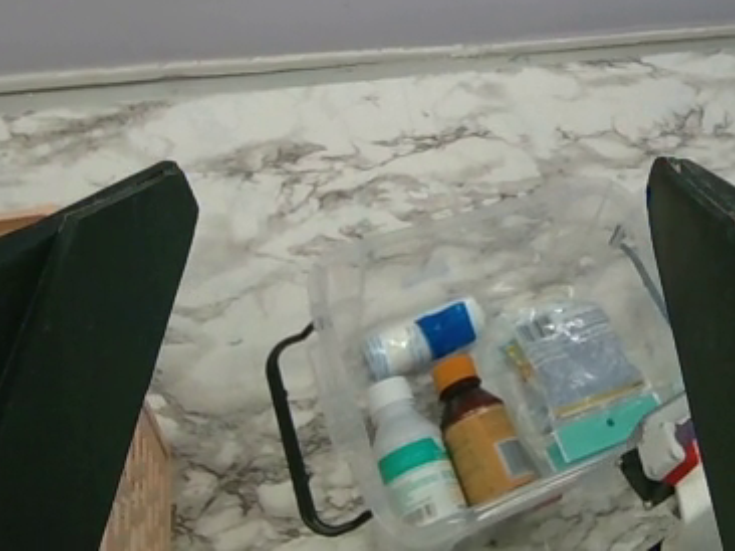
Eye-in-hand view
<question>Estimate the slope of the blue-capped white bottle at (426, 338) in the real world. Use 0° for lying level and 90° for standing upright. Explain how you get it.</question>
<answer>Ends: left (367, 364); right (484, 314)
Axis, right to left (right, down, forward): x=-0.92, y=0.34, z=-0.17
Up: x=0.03, y=-0.48, z=-0.87
Result: 3°.</answer>
